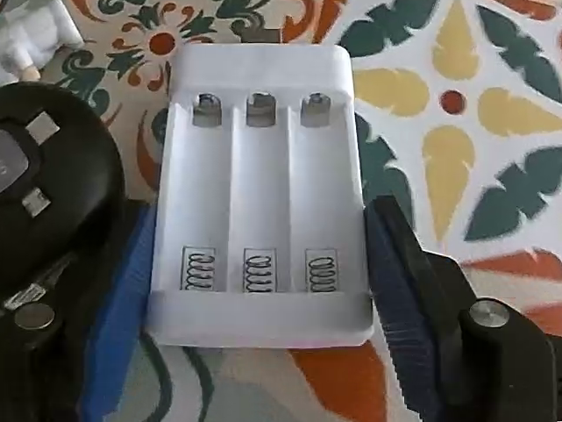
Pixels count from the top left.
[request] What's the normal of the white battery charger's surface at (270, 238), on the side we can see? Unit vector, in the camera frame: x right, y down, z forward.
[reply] (0.01, -0.33, -0.94)
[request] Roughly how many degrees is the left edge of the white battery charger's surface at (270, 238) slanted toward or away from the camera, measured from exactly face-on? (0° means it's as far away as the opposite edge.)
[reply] Away from the camera by 1 degree
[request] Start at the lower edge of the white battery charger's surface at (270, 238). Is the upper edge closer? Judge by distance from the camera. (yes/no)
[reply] No
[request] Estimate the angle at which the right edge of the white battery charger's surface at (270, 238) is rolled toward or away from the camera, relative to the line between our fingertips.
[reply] Toward the camera by 2 degrees
